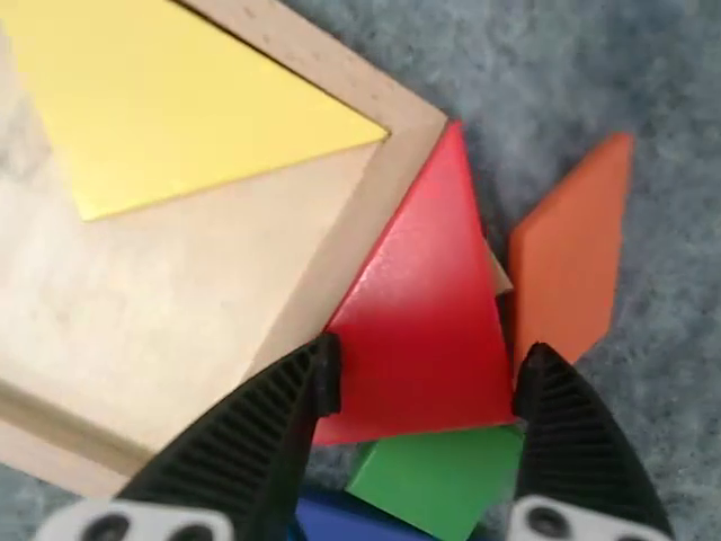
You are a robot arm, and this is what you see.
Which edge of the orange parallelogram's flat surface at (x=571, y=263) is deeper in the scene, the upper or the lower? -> The lower edge.
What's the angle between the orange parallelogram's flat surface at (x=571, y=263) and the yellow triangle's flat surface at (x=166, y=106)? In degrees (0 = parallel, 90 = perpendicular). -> 3 deg.
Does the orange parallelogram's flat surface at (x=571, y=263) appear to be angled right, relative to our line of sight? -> Yes.
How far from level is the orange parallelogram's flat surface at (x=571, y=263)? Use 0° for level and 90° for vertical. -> 1 deg.
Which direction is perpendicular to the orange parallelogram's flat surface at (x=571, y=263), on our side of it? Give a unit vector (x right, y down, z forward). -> x=0.11, y=0.21, z=-0.97
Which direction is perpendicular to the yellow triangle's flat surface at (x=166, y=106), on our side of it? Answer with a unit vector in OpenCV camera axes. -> x=0.08, y=0.25, z=-0.97
